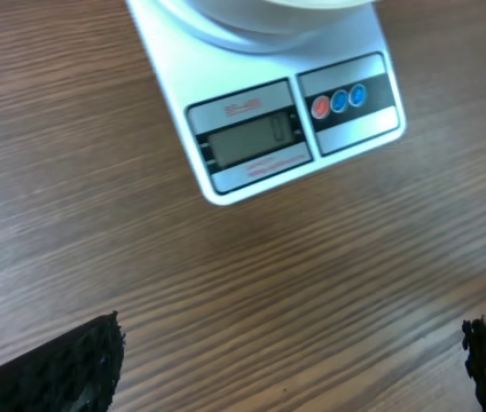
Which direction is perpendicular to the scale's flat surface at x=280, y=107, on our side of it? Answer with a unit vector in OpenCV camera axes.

[0.21, 0.08, -0.97]

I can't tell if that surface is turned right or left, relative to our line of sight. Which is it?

right

